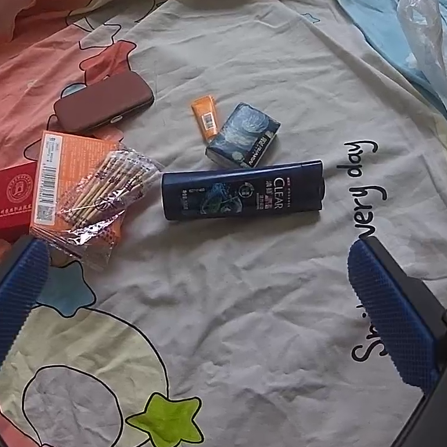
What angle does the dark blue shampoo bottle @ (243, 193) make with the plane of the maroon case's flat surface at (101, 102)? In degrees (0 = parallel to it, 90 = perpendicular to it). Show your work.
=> Ends: right (324, 187); left (162, 198)
Axis, left to right (right, down, forward): x=1.00, y=-0.05, z=-0.03
Other normal: x=0.10, y=-0.45, z=-0.89
Result: 9 degrees
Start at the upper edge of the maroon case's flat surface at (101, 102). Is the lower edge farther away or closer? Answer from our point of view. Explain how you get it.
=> Normal (right, down, forward): x=0.10, y=-0.45, z=-0.89
Result: closer
